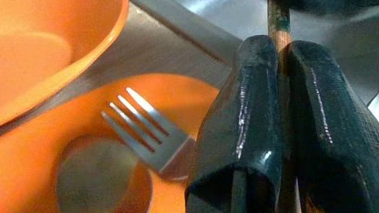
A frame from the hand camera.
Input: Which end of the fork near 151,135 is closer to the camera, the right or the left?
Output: The right end.
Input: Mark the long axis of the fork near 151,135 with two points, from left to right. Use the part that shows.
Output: 112,99 and 191,171
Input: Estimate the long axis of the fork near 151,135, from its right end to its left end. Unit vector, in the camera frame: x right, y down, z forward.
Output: x=-0.73, y=-0.59, z=0.36
